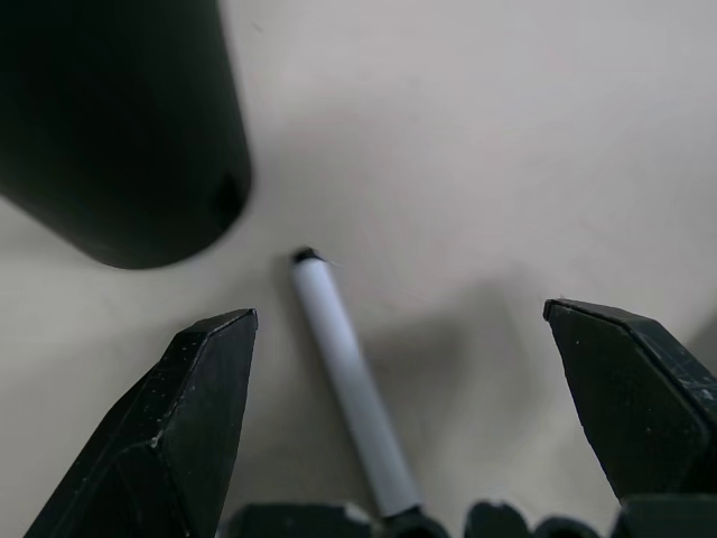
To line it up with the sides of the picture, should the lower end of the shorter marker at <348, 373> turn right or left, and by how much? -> Turn it left by 21 degrees.
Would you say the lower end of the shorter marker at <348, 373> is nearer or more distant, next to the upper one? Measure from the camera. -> Nearer.
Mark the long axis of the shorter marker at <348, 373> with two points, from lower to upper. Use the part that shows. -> <401, 513> and <301, 249>
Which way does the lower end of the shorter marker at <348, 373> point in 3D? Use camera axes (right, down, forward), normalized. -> x=0.36, y=0.85, z=-0.39
